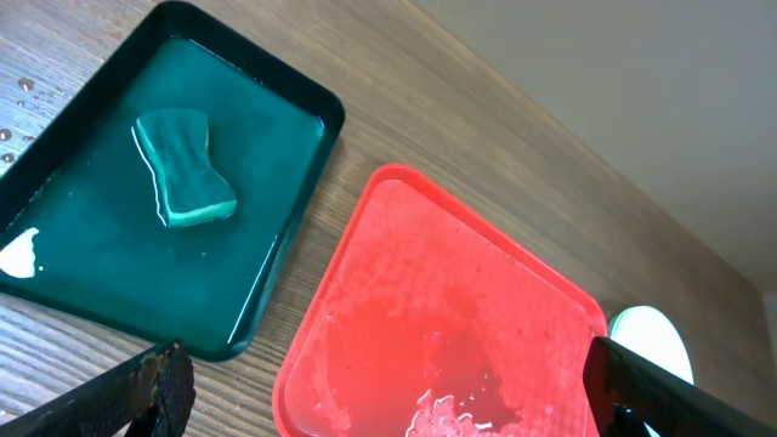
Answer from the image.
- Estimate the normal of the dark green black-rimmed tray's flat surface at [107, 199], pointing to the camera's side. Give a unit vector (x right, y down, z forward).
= [0.49, -0.28, -0.82]
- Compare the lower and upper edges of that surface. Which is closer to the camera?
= lower
